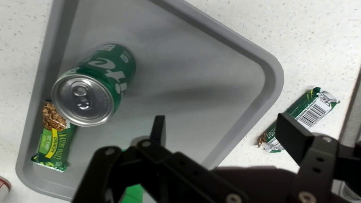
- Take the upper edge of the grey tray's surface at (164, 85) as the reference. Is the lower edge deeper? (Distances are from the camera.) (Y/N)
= Y
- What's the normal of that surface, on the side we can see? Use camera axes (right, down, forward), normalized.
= (0.02, 0.51, -0.86)
